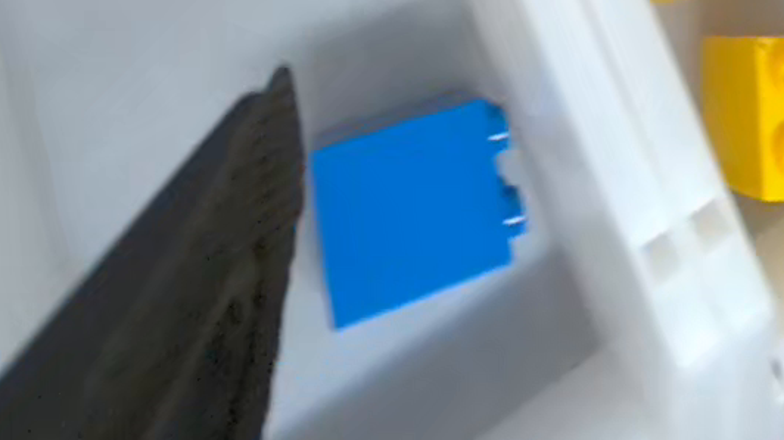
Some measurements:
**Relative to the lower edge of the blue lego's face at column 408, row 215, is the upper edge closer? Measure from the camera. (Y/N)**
Y

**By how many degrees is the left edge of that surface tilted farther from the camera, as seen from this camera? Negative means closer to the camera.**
-5

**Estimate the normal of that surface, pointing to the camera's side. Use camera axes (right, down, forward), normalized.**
[0.07, 0.14, -0.99]

